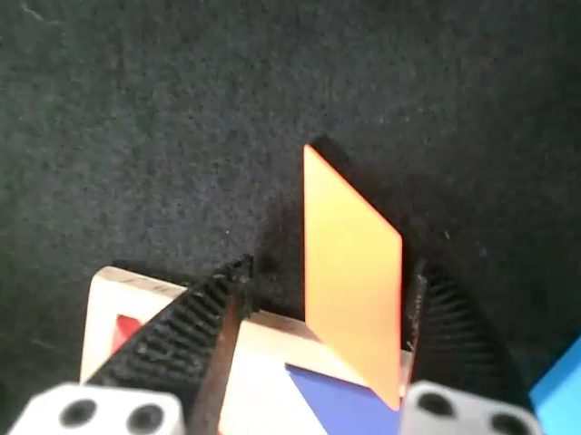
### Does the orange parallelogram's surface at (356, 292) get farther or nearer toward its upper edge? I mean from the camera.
Nearer

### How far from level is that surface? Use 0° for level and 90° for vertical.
5 deg

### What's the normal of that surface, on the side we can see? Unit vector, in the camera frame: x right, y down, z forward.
x=-0.18, y=0.26, z=-0.95

